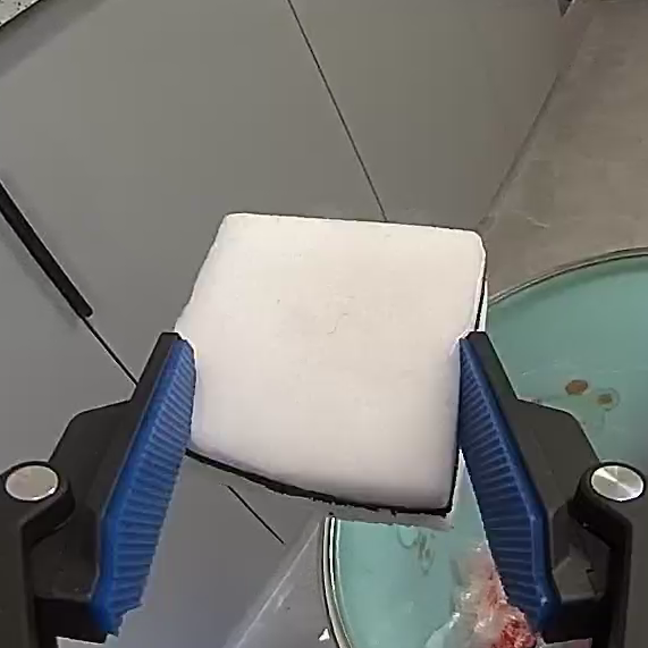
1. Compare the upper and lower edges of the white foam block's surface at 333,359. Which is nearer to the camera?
the lower edge
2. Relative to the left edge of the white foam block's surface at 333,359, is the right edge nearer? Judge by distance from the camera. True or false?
true
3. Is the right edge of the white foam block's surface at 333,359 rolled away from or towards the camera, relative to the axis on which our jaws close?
towards the camera
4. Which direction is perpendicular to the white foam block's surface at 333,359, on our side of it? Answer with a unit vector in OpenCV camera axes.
(-0.14, -0.46, -0.87)
